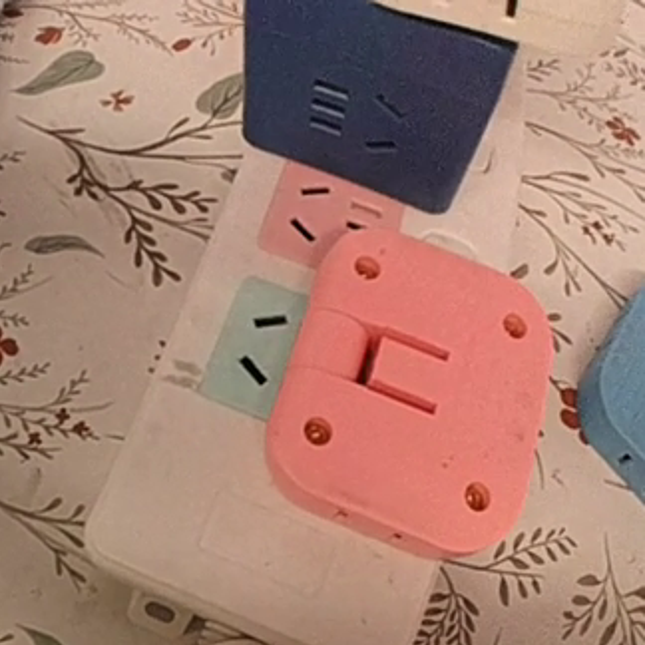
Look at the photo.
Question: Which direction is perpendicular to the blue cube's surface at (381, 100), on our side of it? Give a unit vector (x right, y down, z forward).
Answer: [-0.34, 0.81, -0.47]

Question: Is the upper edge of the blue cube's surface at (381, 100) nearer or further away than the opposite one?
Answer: nearer

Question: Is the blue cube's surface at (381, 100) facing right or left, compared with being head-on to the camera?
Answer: left

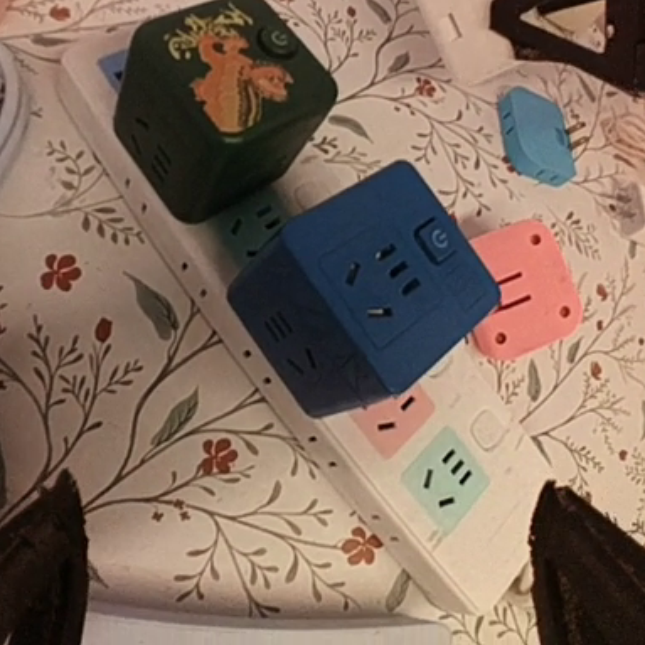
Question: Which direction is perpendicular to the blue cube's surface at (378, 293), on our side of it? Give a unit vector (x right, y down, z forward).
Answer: [0.39, -0.25, -0.89]

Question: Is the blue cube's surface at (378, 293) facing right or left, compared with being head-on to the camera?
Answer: right

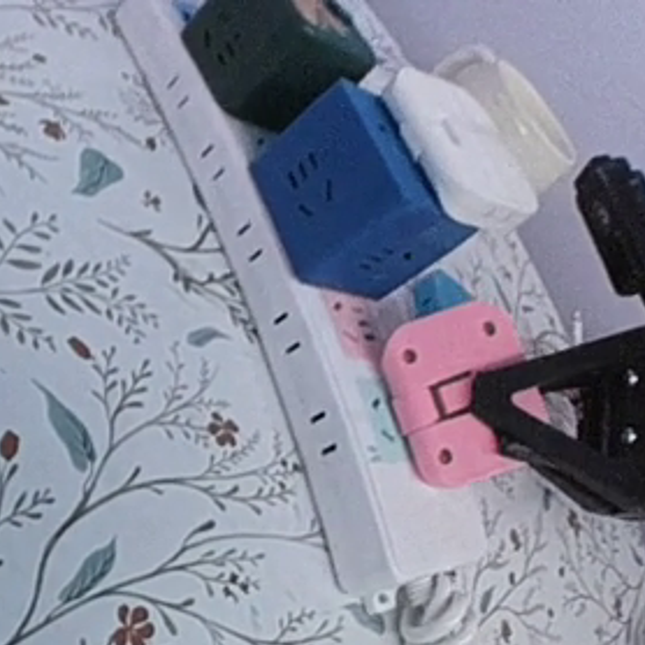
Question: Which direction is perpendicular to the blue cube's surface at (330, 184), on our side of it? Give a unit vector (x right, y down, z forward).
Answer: [-0.63, -0.03, -0.78]

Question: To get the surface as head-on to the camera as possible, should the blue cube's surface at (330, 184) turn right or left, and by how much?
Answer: turn it 39° right

